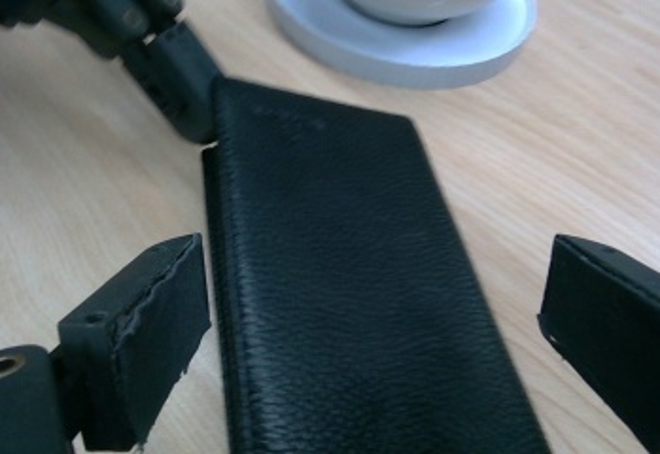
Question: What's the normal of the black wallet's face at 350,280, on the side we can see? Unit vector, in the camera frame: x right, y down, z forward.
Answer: (0.27, -0.54, -0.80)

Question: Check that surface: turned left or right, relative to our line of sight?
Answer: right

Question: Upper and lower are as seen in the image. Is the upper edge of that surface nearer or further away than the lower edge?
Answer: further away

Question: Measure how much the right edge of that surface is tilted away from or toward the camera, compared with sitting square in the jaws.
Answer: away by 17°

